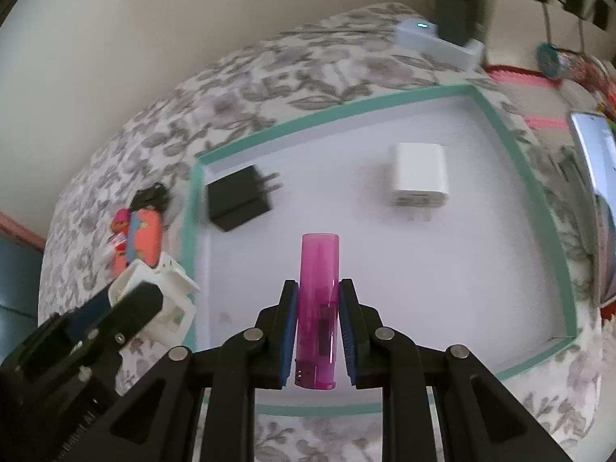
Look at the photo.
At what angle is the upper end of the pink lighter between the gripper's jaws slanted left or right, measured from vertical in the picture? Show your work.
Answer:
Ends: upper (319,233); lower (314,389)
Result: 2° right
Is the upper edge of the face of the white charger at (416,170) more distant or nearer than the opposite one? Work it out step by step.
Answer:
Normal (right, down, forward): (-0.30, -0.32, -0.90)
Result: More distant
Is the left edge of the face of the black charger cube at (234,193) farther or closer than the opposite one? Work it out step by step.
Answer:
Normal (right, down, forward): (-0.22, -0.36, -0.91)
Result: Farther
